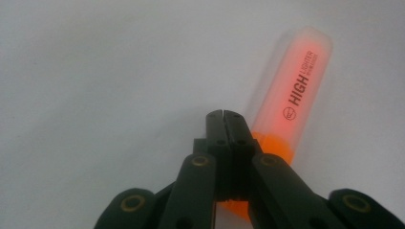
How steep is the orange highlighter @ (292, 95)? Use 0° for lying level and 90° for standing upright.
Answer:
2°
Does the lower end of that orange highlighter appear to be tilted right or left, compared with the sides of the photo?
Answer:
left
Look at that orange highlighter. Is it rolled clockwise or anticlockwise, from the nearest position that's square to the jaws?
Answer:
clockwise
